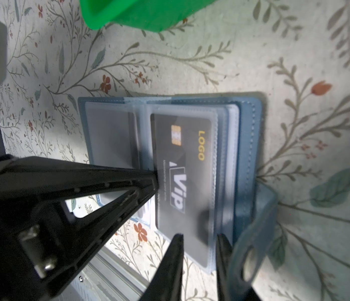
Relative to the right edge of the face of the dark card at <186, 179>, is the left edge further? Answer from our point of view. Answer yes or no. yes
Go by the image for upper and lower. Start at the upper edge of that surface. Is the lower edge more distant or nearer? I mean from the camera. more distant
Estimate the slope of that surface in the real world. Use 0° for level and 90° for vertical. 4°
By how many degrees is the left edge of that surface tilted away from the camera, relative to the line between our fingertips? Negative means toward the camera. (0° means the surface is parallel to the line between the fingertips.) 37
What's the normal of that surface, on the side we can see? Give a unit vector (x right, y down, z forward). (-0.70, 0.18, -0.69)
